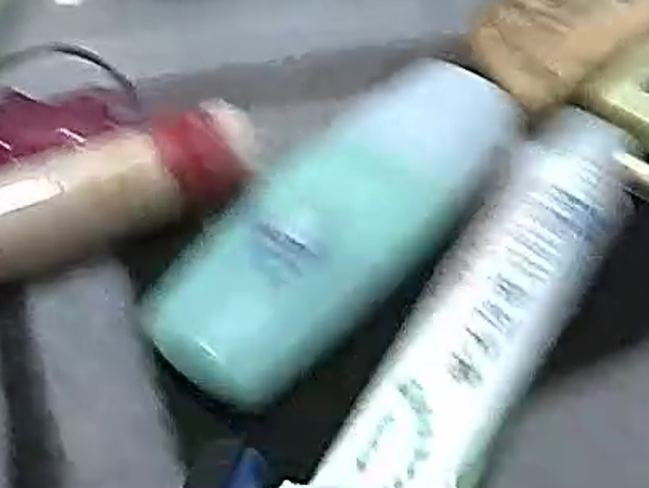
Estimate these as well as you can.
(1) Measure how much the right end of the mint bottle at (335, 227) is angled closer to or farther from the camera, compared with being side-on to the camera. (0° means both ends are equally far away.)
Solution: 29° farther
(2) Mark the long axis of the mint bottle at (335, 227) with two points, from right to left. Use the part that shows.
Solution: (494, 79) and (179, 378)
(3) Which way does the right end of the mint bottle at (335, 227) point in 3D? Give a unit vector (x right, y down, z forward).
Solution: x=0.65, y=-0.61, z=0.45
